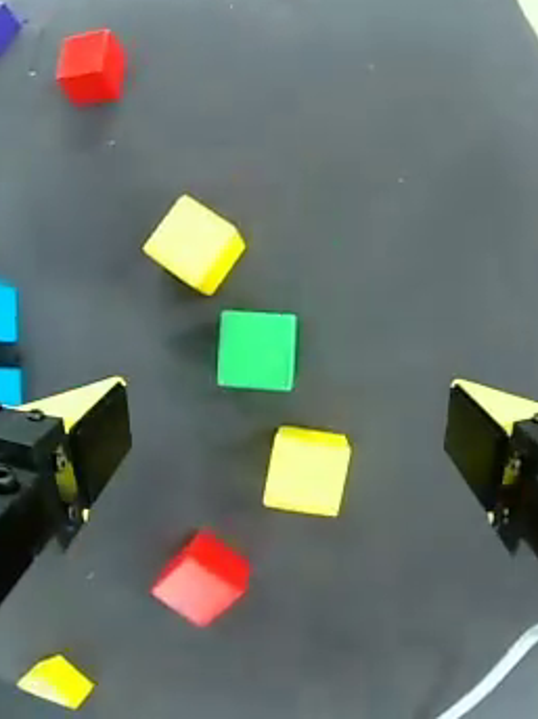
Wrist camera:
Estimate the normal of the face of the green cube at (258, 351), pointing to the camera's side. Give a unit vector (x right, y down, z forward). (-0.08, 0.00, -1.00)
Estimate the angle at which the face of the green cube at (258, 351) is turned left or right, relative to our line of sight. 6° left.
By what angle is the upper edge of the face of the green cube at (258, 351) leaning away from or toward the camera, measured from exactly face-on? 1° away.
